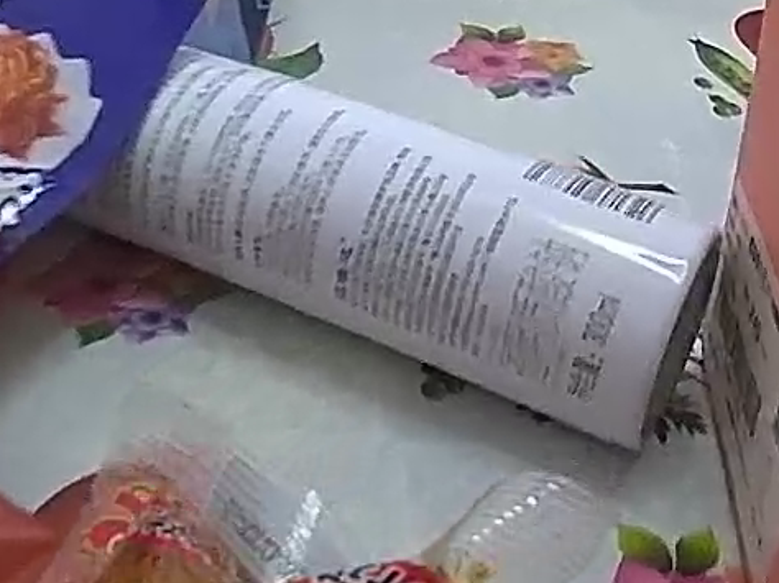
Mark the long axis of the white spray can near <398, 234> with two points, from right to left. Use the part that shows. <679, 360> and <110, 120>
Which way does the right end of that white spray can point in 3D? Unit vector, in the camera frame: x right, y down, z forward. [0.86, 0.38, -0.35]
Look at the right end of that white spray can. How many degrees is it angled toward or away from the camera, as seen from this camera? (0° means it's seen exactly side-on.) 23° toward.
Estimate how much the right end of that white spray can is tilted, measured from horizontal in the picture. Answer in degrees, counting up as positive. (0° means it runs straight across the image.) -23
